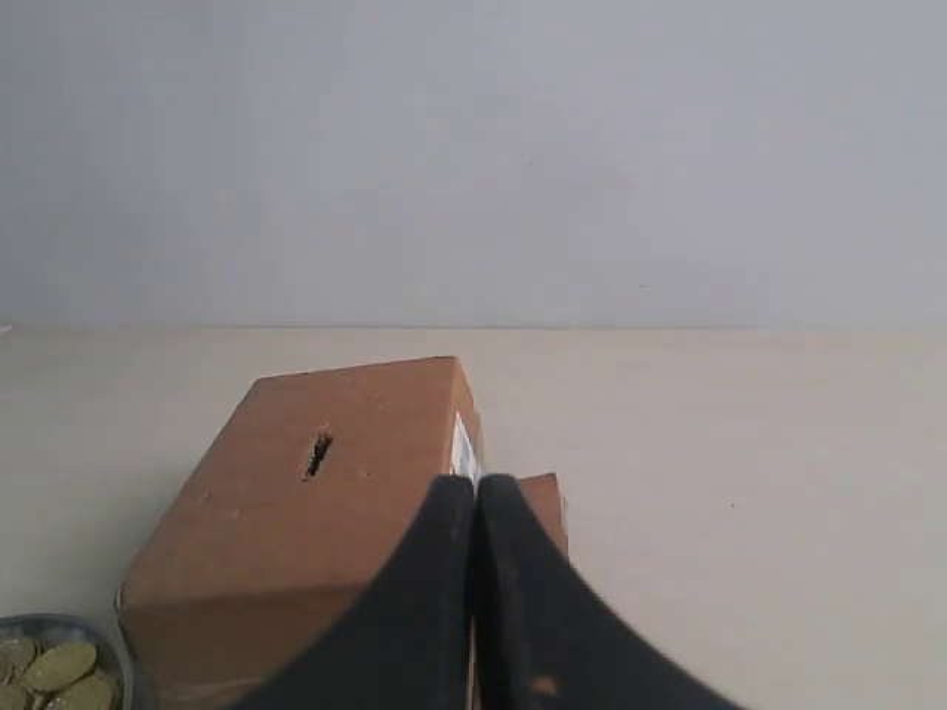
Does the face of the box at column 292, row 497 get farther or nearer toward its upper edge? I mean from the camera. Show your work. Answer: Normal (right, down, forward): [-0.11, -0.91, -0.41]
Result: farther
